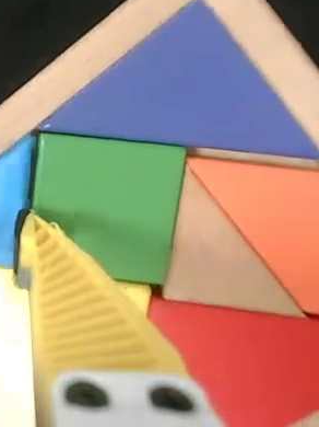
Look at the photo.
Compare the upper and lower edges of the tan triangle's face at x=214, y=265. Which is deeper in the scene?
The lower edge

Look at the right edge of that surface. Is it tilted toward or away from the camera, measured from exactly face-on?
Away

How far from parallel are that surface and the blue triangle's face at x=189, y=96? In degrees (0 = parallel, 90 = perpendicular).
2°

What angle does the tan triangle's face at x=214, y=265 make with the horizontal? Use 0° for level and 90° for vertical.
3°

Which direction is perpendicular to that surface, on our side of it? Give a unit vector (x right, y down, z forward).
(0.23, 0.21, -0.95)

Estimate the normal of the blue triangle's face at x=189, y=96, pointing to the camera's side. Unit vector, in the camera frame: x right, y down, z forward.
(0.22, 0.24, -0.95)

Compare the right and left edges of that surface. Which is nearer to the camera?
The left edge

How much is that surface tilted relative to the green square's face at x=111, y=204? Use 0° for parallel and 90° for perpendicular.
1°

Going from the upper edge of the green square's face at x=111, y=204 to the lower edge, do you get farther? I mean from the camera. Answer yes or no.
Yes

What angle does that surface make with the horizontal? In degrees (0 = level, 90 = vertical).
3°

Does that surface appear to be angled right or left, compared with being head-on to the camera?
Right

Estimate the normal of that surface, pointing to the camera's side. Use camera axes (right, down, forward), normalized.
(0.22, 0.23, -0.95)

